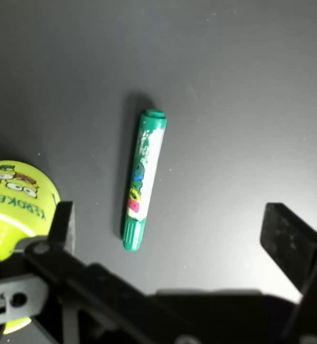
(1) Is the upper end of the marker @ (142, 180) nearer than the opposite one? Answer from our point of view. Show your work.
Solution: Ends: upper (154, 109); lower (129, 251)
Axis, lower to upper (right, down, forward): x=0.18, y=-0.94, z=-0.30
Result: Yes.
